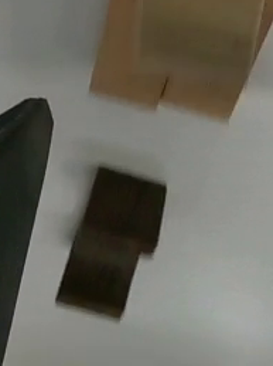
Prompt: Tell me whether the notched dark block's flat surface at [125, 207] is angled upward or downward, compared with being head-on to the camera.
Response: Up

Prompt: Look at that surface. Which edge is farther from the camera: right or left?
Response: Right

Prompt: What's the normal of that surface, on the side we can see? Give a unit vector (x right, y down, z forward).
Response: [0.26, -0.56, -0.78]

